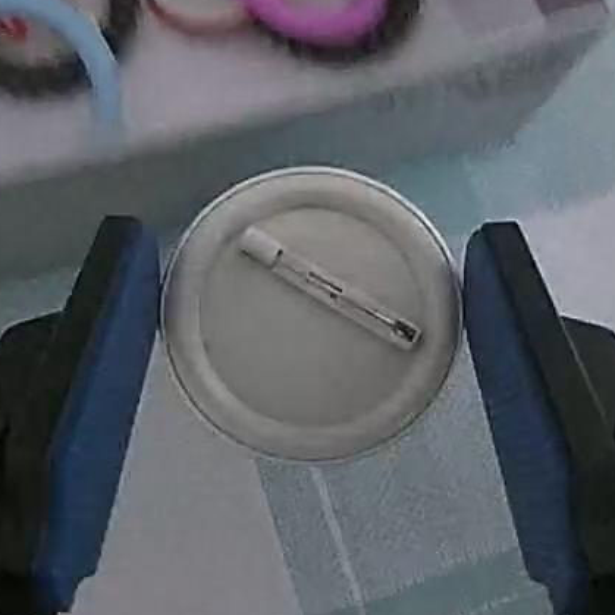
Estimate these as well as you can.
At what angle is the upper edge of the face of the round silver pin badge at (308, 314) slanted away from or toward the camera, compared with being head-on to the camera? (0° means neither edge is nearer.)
toward the camera by 1 degree
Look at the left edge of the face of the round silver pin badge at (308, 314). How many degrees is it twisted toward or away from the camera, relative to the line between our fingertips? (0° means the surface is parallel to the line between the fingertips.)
toward the camera by 1 degree
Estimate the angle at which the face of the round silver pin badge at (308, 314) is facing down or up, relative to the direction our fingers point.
up by 33 degrees
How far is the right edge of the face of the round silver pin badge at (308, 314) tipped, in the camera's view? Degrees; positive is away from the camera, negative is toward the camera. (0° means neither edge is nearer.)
2
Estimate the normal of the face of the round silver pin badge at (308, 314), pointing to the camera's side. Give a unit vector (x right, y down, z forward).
x=0.04, y=0.00, z=-1.00
